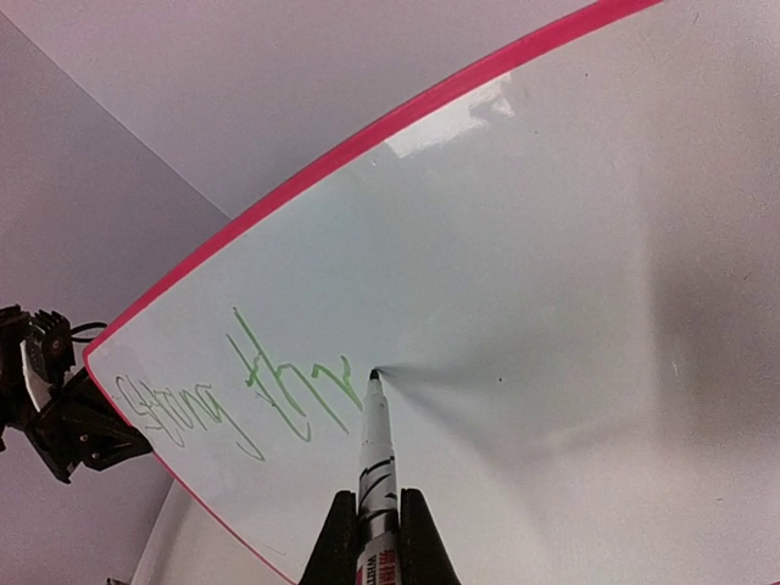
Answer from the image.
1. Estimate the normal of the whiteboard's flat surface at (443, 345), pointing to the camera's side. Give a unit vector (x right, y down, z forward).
[-0.33, 0.46, -0.82]
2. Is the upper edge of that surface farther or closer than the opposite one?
Closer.
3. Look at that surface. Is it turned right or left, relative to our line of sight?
Left.
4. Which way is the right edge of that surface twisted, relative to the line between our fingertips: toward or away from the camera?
Toward.
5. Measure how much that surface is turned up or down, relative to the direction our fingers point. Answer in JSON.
{"direction": "down", "degrees": 3}
